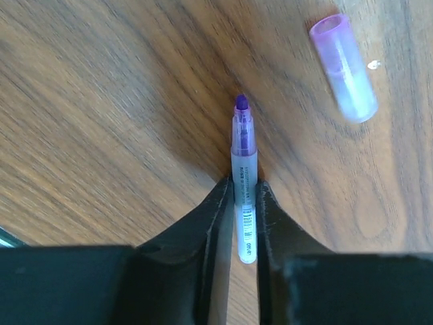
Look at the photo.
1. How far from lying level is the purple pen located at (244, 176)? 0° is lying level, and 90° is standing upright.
4°.
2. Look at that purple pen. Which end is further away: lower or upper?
Lower.
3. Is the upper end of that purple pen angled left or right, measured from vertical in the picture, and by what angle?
Left by 1°.
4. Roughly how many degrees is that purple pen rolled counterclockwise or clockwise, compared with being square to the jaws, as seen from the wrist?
0°.
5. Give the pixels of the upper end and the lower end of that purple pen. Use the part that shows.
(243, 95) and (246, 263)
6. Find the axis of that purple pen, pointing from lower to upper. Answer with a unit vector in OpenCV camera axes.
[-0.07, -0.78, -0.63]
